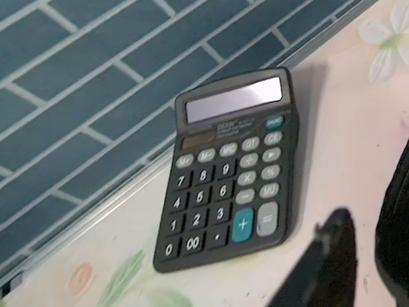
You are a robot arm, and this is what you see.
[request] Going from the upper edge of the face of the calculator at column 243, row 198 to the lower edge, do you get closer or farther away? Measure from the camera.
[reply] Closer.
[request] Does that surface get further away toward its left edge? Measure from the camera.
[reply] Yep.
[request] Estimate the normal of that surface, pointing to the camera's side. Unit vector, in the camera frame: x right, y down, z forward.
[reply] [-0.57, -0.30, -0.77]
